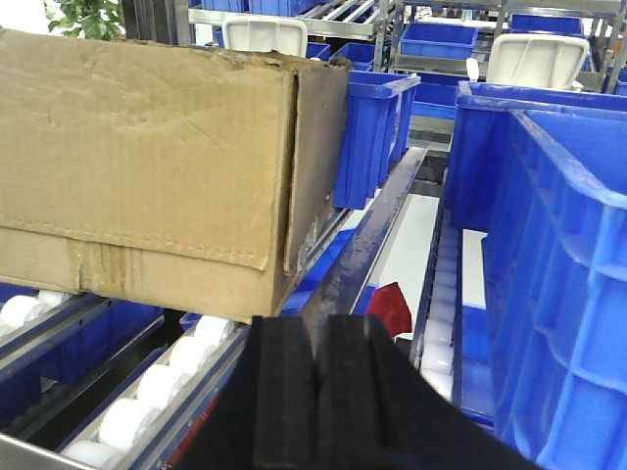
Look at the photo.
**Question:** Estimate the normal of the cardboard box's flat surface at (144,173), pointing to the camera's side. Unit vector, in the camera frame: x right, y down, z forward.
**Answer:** x=-0.17, y=0.36, z=-0.92

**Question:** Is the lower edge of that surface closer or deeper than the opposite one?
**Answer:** Deeper.

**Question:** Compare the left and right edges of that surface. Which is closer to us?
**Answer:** Right.

